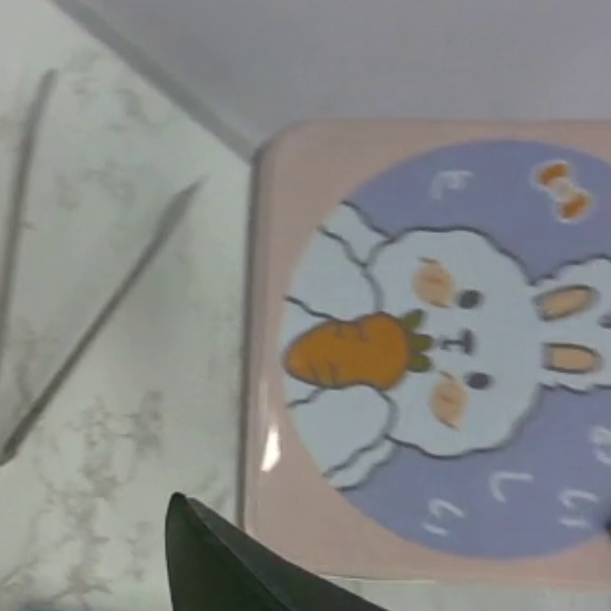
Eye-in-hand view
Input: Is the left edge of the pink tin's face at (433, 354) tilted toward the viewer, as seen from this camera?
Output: Yes
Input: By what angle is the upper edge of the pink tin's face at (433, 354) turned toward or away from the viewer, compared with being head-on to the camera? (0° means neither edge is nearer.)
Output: 6 degrees away
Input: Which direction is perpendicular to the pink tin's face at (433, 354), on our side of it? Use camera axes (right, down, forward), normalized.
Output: [0.21, -0.17, -0.96]
